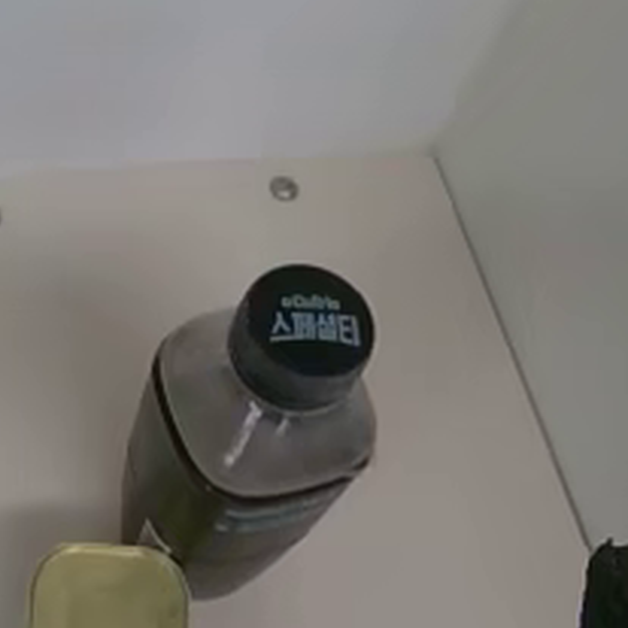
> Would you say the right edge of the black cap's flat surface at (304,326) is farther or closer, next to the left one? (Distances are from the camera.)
Farther.
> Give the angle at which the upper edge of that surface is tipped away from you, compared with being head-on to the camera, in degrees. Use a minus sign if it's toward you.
31
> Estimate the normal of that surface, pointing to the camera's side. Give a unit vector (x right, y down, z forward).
[0.31, -0.49, -0.81]
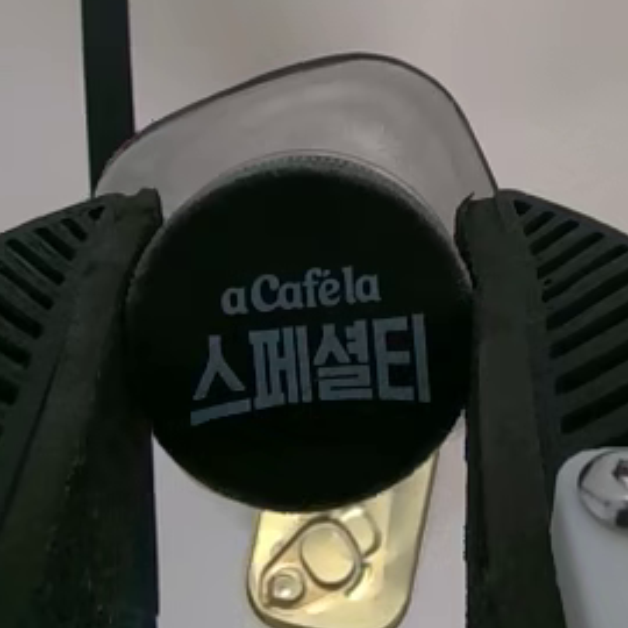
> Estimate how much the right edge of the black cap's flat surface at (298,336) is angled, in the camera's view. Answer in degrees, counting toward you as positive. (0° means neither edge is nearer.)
4
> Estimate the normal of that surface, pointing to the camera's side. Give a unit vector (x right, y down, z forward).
[-0.05, 0.24, -0.97]
